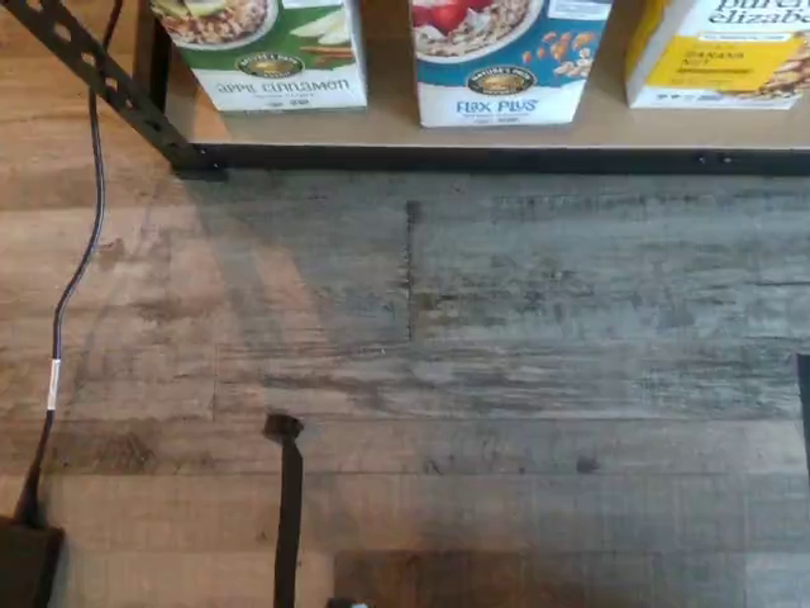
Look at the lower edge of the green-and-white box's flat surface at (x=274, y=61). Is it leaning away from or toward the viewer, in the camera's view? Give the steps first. Normal (right, down, forward): x=0.03, y=0.98, z=-0.18
Result: away from the viewer
